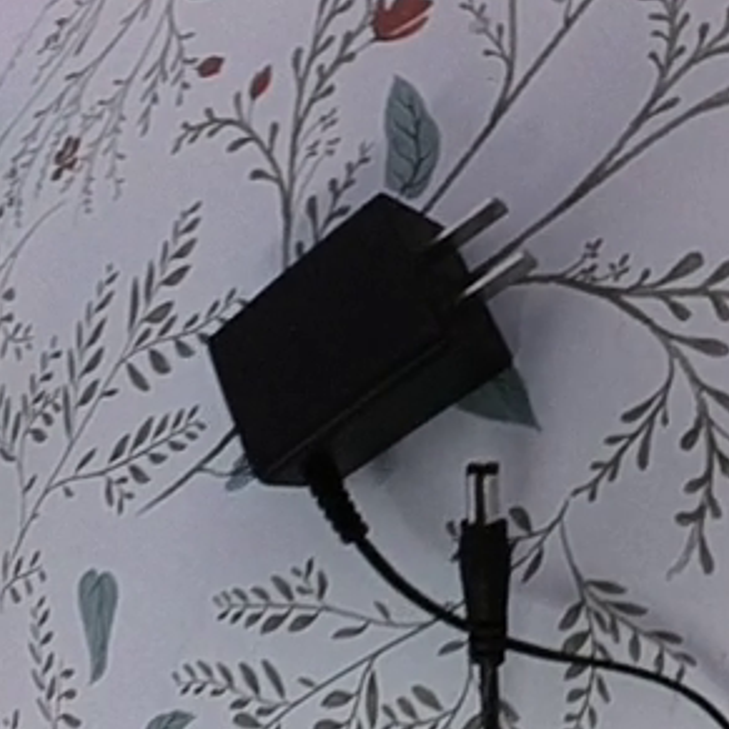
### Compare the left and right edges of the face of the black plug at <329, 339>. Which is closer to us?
The right edge.

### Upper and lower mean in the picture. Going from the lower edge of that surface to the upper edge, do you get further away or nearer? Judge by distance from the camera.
Further away.

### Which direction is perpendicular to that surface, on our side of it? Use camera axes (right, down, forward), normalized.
x=-0.55, y=-0.14, z=-0.82

